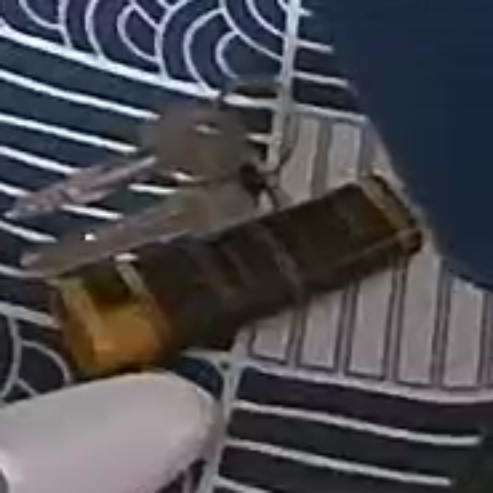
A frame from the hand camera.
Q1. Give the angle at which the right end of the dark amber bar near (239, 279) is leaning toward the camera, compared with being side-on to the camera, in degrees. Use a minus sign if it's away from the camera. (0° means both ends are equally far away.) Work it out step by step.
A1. Ends: right (415, 208); left (60, 340)
Axis, left to right (right, down, forward): (0.80, -0.26, 0.54)
Result: -32

